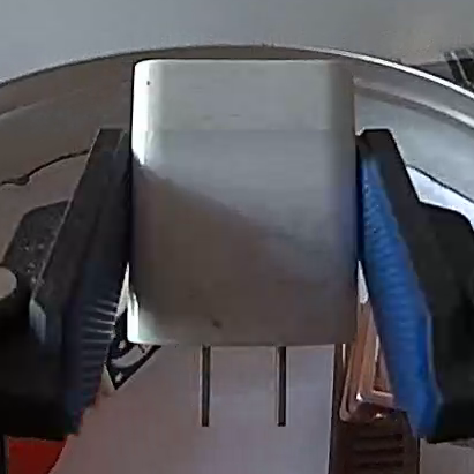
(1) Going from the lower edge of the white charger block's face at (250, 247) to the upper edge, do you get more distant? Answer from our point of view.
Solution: no
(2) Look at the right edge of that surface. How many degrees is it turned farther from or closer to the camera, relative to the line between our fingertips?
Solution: closer to the camera by 1 degree
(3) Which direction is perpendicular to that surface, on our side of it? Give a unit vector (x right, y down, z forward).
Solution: (-0.01, 0.23, -0.97)
